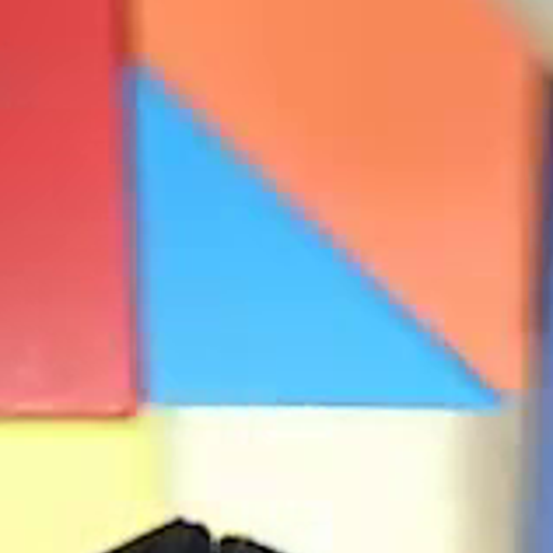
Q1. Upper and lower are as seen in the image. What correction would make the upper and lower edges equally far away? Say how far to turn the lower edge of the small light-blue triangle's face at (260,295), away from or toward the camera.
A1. turn it toward the camera by 28°

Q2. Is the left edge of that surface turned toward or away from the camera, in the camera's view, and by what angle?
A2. away by 5°

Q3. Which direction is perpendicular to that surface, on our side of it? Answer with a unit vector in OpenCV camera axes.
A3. [-0.07, 0.45, -0.89]

